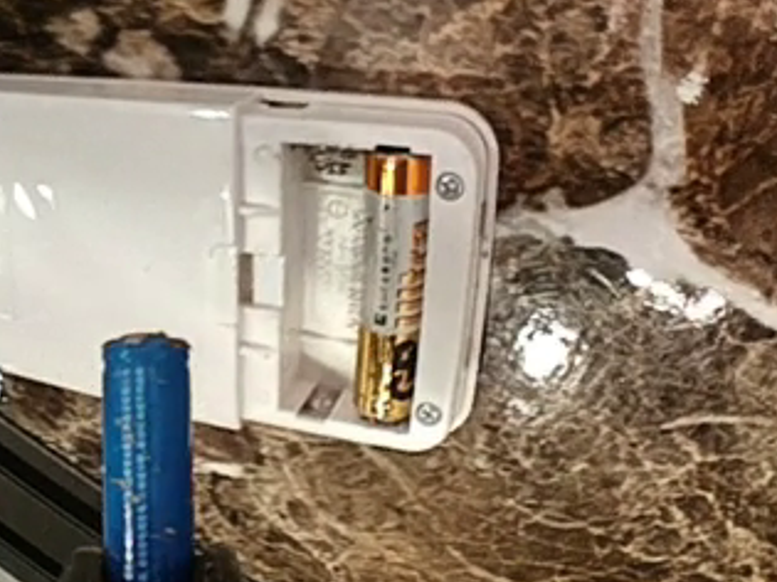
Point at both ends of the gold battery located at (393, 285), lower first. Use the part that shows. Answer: (379, 421) and (401, 149)
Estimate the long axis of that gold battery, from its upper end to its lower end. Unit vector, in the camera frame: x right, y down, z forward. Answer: [-0.06, 0.89, 0.44]
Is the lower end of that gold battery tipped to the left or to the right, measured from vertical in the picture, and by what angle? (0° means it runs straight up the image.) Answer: Left by 5°.
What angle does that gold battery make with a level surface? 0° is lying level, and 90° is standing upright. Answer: 3°.
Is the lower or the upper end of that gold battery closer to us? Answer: Upper.
